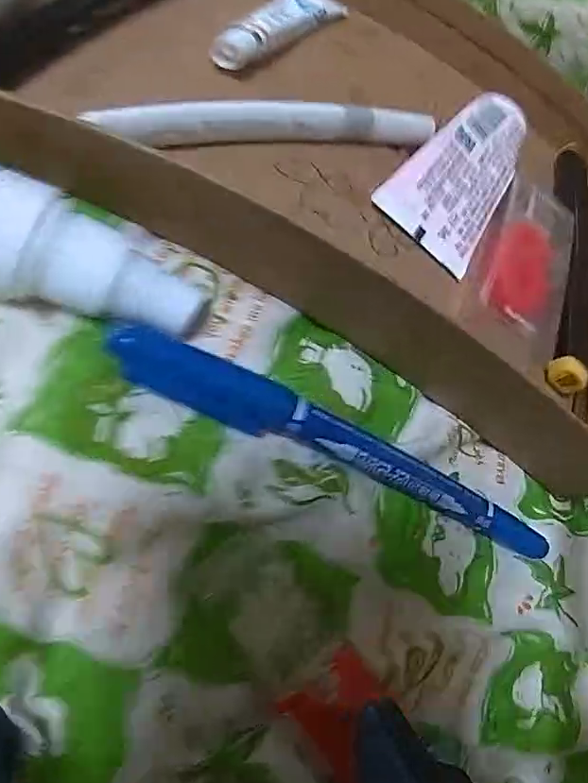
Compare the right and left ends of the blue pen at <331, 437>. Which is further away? The right end.
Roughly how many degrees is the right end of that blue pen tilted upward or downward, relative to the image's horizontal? Downward by 25°.
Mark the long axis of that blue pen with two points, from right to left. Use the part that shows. <547, 550> and <104, 342>
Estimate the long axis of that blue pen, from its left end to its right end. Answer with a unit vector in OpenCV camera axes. [0.87, 0.40, 0.28]
